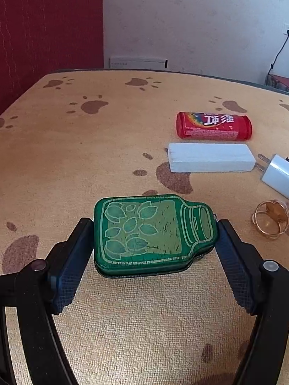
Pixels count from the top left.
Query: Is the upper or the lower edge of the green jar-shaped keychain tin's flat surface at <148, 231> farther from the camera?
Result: Upper.
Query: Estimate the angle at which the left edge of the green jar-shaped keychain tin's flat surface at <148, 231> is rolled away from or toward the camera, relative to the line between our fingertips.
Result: Toward by 3°.
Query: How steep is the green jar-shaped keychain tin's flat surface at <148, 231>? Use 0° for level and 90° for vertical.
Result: 9°.
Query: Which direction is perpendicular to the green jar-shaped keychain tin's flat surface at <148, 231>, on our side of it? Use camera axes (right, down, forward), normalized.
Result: x=0.04, y=-0.52, z=-0.86
